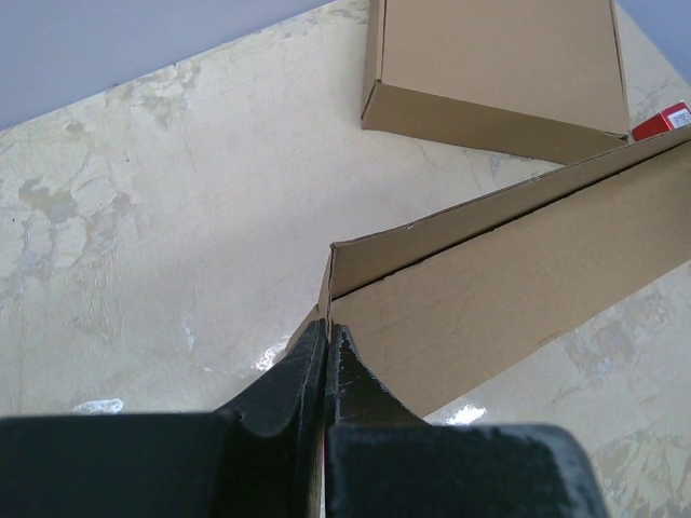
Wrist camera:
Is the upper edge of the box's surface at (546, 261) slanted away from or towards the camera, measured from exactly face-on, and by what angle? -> 4° towards.
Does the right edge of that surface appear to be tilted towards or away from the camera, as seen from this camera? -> Away.
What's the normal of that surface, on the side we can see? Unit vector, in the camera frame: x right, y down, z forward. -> (0.27, 0.05, -0.96)
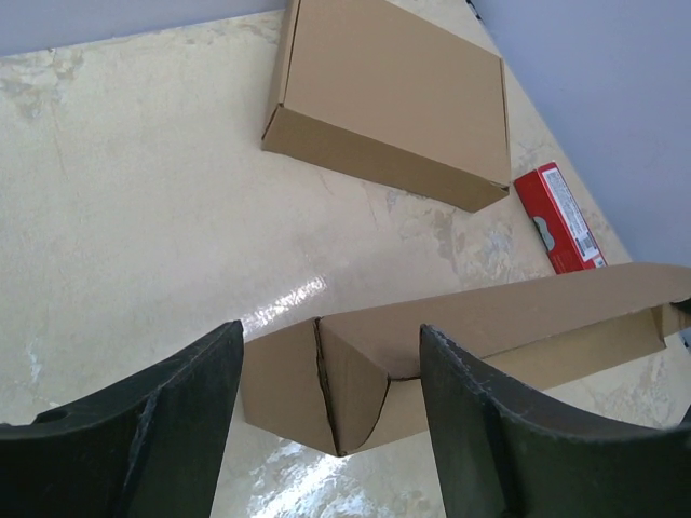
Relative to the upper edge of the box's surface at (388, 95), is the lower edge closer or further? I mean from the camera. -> Closer.
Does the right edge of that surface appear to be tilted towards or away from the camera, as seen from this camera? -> Away.
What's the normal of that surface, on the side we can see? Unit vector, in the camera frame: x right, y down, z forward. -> (0.40, -0.27, -0.87)
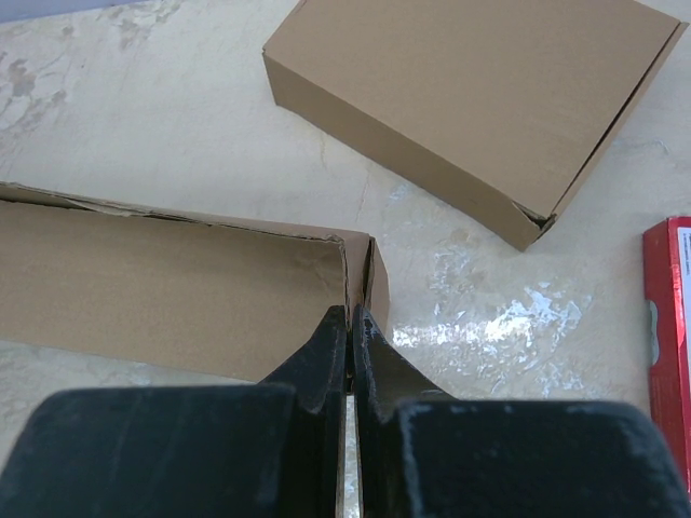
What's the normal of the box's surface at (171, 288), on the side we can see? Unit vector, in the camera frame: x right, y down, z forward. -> (-0.24, -0.03, -0.97)
